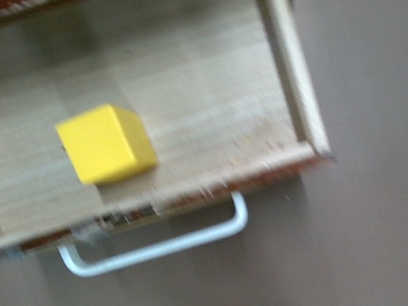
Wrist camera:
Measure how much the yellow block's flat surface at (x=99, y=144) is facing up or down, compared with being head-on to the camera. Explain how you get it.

Normal (right, down, forward): x=-0.24, y=-0.08, z=-0.97
Result: 6 deg up.

